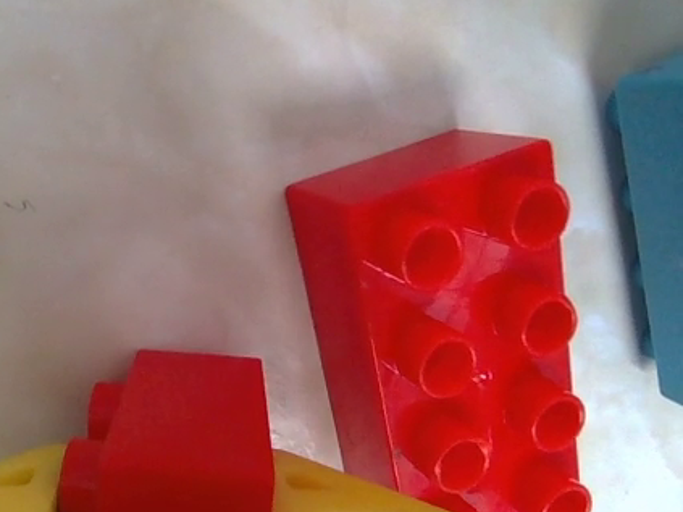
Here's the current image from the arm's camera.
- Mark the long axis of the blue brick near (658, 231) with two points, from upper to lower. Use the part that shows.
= (645, 61) and (672, 403)
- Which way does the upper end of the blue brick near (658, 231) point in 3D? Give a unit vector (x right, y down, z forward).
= (-0.24, -0.86, -0.45)
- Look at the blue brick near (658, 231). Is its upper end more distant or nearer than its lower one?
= nearer
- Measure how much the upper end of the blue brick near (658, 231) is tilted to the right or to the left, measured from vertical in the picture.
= 4 degrees left
